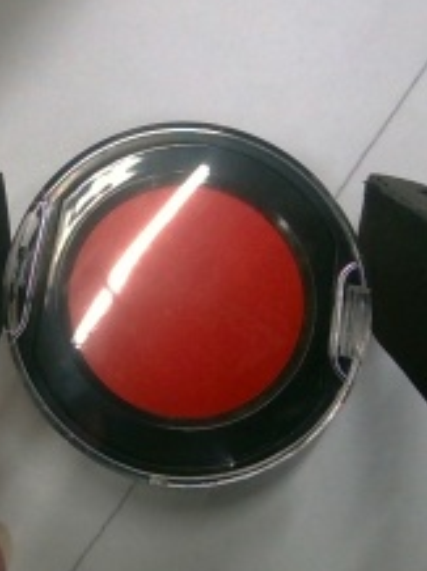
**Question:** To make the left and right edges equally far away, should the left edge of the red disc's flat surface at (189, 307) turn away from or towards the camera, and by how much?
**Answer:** turn it 4° away from the camera

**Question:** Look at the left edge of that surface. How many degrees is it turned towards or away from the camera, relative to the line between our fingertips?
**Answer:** 0°

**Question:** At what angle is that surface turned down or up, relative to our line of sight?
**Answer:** 8° up

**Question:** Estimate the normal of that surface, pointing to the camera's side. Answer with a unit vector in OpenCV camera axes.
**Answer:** (0.11, -0.17, -0.98)

